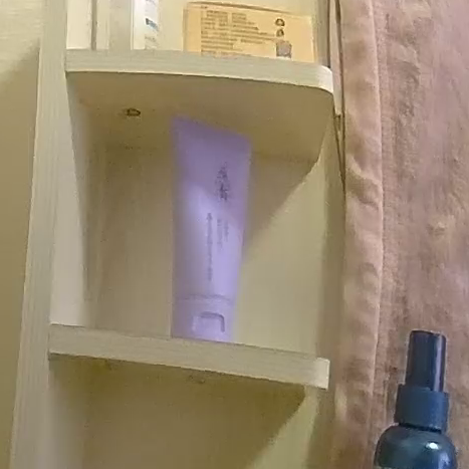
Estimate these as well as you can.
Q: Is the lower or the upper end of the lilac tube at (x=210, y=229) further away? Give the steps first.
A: Ends: upper (x=211, y=119); lower (x=205, y=339)
Axis, lower to upper (right, down, forward): [0.06, -0.95, 0.32]
Result: the upper end
